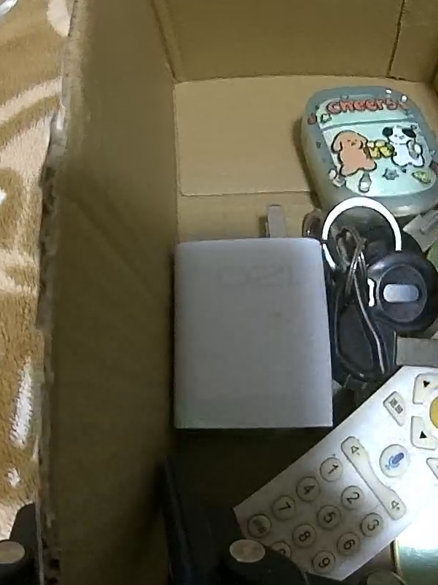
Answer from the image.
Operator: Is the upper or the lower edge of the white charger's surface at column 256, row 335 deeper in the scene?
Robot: Upper.
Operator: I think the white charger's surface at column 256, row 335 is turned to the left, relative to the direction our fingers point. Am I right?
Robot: Yes.
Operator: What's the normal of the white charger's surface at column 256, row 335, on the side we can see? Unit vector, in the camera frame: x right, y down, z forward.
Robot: (-0.04, -0.32, -0.95)
